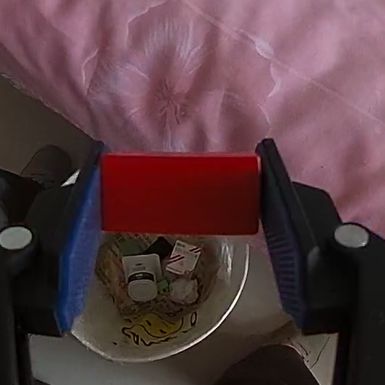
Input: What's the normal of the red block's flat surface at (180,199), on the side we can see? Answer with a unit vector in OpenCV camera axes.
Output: (0.02, 0.24, -0.97)
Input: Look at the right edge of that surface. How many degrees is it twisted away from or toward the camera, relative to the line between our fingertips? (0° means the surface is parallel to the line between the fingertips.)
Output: 1 degree toward
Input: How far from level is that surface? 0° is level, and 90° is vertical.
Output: 26 degrees
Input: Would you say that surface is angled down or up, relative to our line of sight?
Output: down
